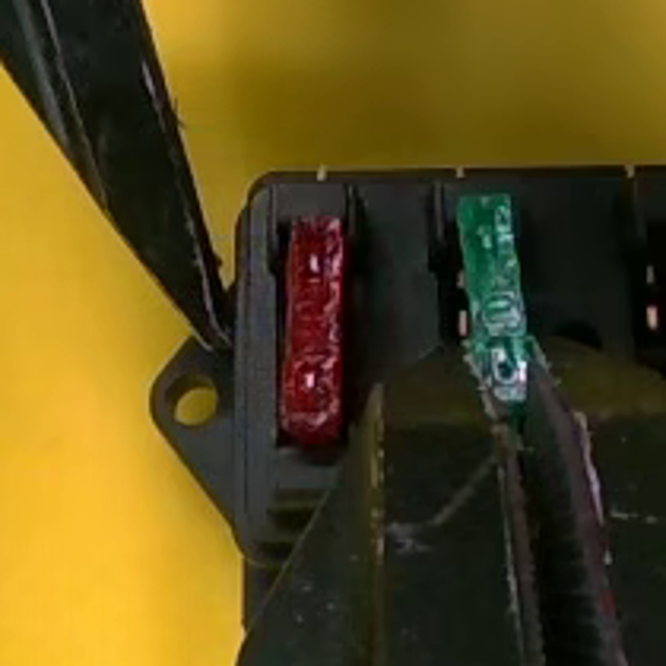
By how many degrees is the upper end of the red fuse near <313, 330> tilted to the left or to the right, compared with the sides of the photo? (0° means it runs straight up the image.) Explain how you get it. Ends: upper <319, 216>; lower <307, 445>
Result: 3° to the right.
